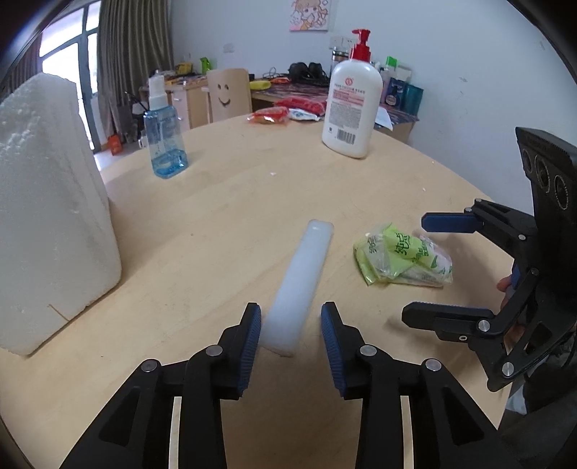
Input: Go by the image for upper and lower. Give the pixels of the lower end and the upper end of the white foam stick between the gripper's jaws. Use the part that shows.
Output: 273,353 and 322,220
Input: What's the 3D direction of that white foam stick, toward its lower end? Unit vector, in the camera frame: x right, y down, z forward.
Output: x=-0.32, y=0.66, z=-0.68
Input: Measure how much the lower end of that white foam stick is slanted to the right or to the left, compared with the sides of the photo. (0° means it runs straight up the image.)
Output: 20° to the left
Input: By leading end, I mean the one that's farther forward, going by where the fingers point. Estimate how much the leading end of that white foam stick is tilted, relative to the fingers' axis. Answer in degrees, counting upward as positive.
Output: 33
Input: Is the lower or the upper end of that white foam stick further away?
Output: The upper end
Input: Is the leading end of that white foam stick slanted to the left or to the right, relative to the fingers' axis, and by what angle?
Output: 22° to the right
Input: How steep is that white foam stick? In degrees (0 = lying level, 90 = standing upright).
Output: 0°
